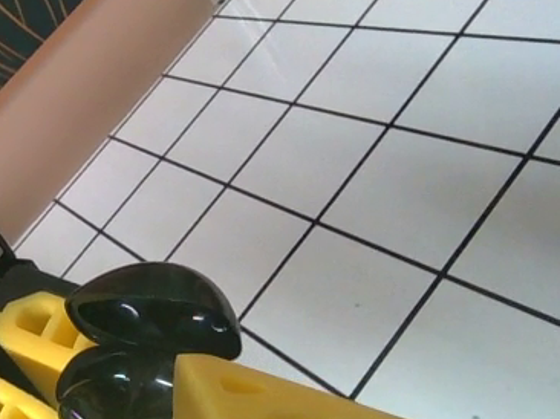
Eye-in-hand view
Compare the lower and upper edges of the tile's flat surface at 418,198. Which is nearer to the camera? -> lower
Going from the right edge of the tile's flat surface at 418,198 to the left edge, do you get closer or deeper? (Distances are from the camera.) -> deeper
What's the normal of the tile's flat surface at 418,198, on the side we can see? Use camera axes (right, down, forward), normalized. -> x=-0.39, y=-0.57, z=-0.73
